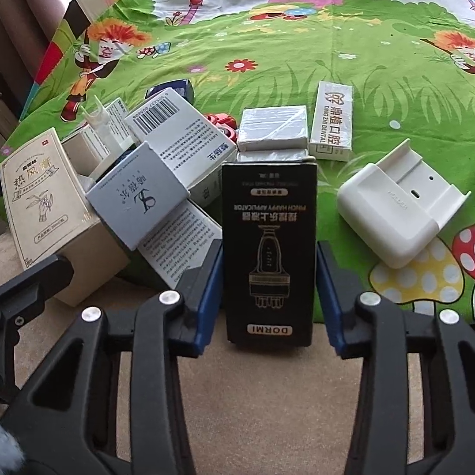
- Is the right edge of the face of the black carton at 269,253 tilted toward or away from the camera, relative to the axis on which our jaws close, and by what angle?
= toward by 7 degrees
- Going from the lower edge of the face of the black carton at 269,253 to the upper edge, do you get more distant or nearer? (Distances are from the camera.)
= nearer
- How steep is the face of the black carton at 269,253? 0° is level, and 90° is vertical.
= 35 degrees
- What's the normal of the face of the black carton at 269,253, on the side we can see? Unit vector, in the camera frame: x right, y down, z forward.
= x=-0.23, y=0.18, z=-0.95
